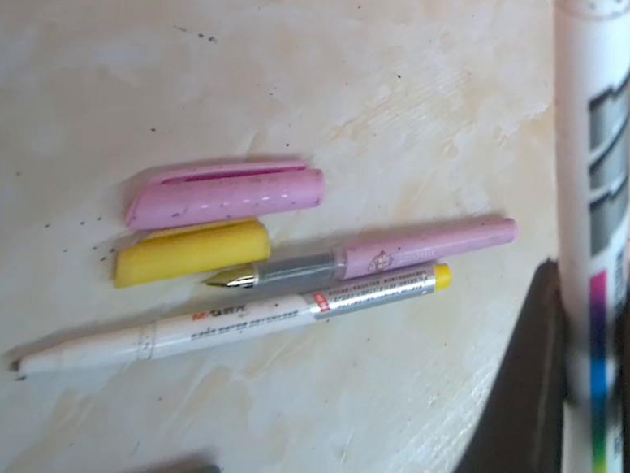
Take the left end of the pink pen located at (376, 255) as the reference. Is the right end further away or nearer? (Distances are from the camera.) Further away
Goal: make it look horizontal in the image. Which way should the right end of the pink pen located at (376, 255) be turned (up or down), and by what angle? Turn it down by 12 deg
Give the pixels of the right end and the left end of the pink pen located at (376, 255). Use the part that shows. (517, 226) and (205, 291)
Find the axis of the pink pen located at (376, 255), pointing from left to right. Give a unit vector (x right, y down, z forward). x=0.96, y=-0.07, z=0.28
